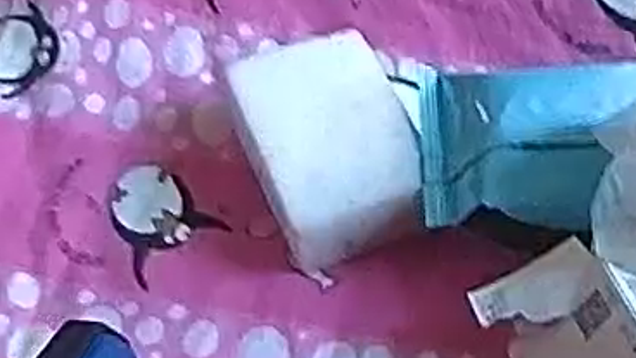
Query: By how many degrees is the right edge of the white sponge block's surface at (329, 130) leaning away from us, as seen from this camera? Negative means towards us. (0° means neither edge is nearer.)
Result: -5
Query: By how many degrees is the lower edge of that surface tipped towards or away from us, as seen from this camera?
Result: 43° towards us.
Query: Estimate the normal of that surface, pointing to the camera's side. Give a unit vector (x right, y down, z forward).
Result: (-0.07, -0.64, -0.76)
